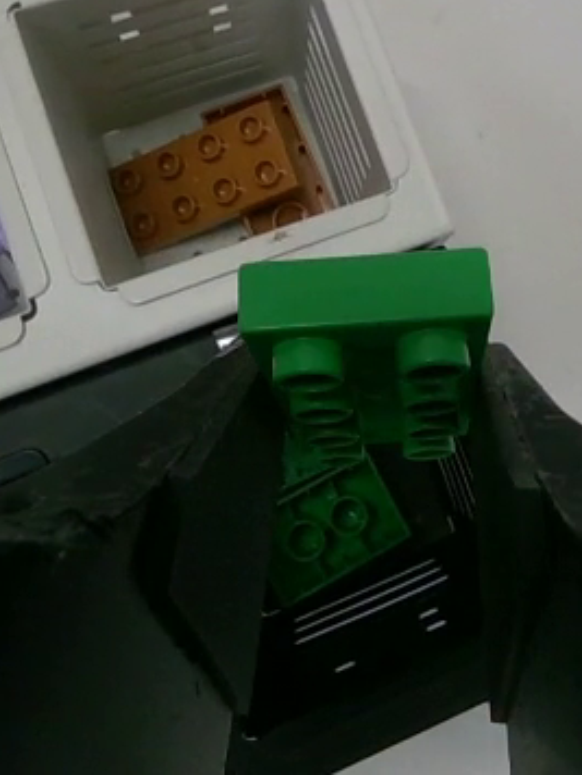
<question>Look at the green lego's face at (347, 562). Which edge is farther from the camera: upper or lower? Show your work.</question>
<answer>Normal (right, down, forward): (0.07, 0.08, -0.99)
Result: The lower edge.</answer>
